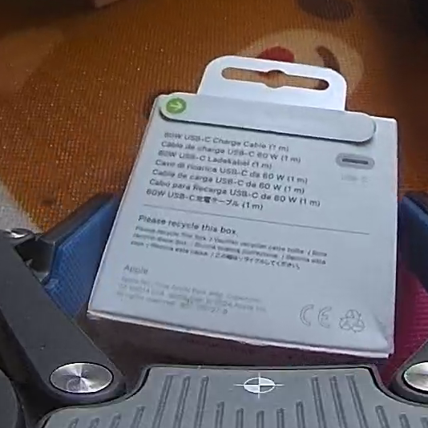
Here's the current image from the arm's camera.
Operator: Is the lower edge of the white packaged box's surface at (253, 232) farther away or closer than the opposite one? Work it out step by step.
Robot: Normal (right, down, forward): (-0.06, -0.51, -0.86)
Result: Closer
